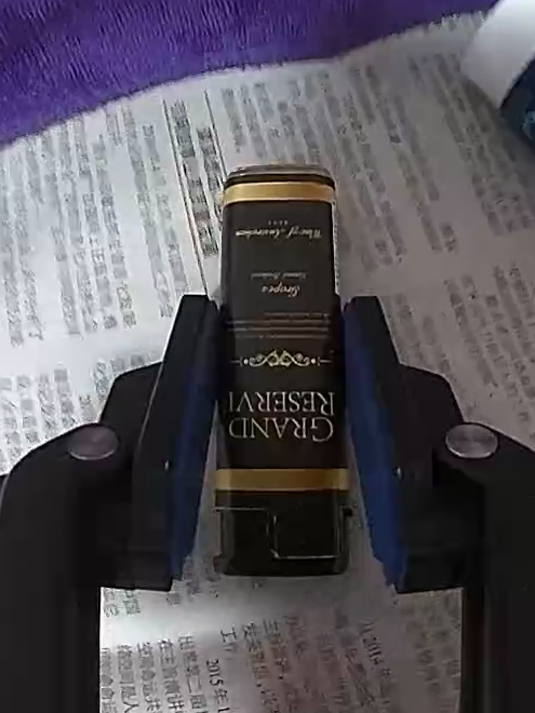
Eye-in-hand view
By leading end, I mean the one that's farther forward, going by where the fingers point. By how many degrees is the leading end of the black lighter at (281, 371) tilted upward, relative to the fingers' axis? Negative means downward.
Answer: 46
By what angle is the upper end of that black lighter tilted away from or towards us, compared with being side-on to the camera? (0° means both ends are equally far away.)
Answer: 10° away
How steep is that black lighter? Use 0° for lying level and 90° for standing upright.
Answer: 0°
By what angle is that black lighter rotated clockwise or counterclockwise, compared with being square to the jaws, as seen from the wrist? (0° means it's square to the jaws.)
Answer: 2° CCW
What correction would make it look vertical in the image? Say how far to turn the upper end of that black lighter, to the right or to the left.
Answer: turn it 1° right
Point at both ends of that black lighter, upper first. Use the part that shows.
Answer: (276, 164) and (286, 575)
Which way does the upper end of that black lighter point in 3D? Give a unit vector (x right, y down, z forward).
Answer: (-0.02, -0.98, 0.18)
